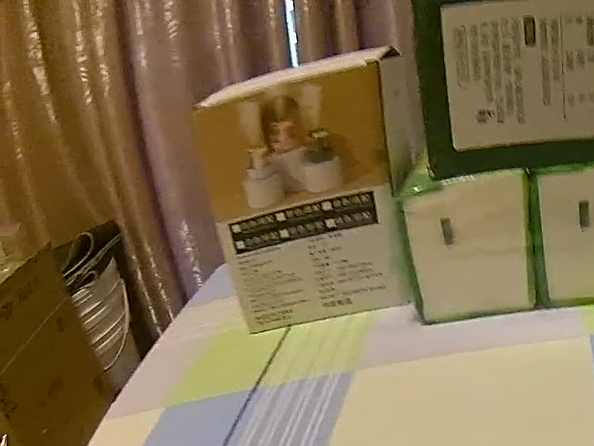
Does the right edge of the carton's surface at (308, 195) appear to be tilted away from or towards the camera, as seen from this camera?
Towards.
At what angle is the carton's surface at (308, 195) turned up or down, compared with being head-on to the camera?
15 degrees down.
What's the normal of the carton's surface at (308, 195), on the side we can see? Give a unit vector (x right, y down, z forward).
(-0.27, 0.29, -0.92)
